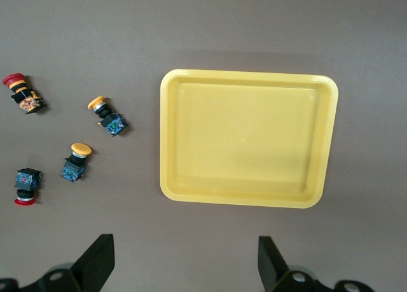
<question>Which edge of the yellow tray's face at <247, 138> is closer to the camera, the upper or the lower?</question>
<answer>The upper edge.</answer>
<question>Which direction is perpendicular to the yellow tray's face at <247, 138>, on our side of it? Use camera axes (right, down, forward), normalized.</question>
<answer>(-0.06, 0.19, -0.98)</answer>
